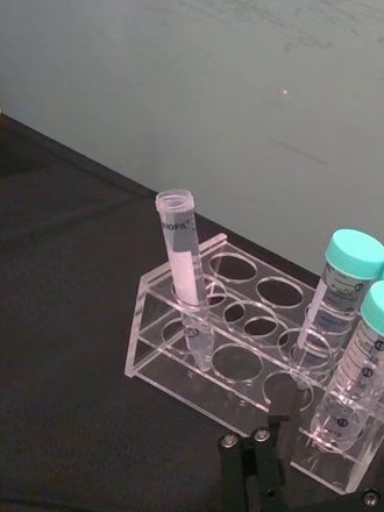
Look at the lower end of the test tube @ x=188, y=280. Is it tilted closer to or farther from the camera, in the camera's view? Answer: Farther
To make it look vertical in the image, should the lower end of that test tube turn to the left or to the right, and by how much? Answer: Turn it left by 10 degrees
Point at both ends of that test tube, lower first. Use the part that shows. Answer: x=204, y=370 and x=172, y=190
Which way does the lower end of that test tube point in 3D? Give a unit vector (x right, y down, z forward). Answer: (0.14, 0.87, 0.48)
